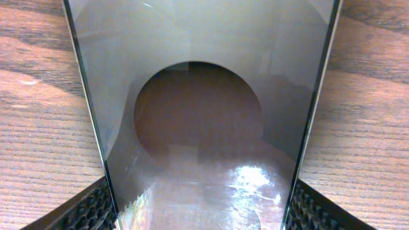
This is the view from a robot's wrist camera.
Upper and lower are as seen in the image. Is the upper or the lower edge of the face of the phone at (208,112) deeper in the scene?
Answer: the lower edge
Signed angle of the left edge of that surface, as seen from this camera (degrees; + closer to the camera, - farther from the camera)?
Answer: -1
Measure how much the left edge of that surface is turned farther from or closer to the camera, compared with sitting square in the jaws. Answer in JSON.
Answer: {"direction": "farther", "degrees": 1}
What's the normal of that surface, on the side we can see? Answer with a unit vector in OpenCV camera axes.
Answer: [-0.03, 0.39, -0.92]
